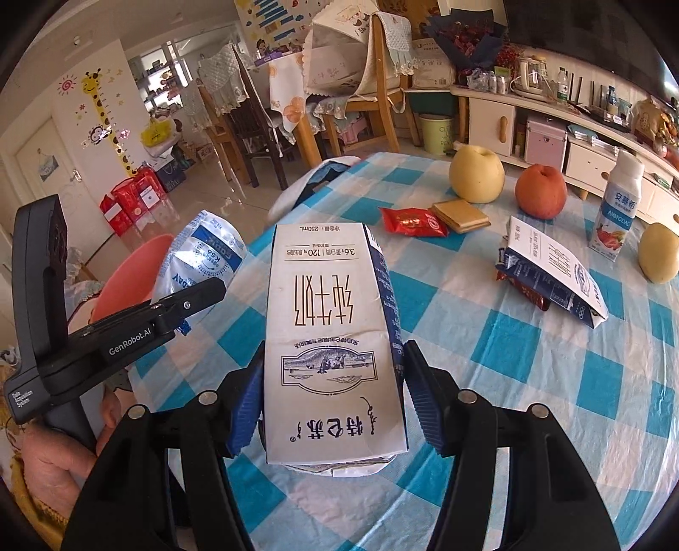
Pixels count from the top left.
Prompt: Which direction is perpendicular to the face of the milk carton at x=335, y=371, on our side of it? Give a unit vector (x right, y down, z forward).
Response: [0.02, -0.60, -0.80]

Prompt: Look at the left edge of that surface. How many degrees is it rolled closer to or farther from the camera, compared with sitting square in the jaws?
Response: 1° closer to the camera

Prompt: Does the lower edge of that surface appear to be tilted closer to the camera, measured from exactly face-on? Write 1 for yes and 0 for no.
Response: 1

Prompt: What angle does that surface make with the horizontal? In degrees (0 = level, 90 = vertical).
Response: 15°

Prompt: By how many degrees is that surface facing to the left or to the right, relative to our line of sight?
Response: 0°

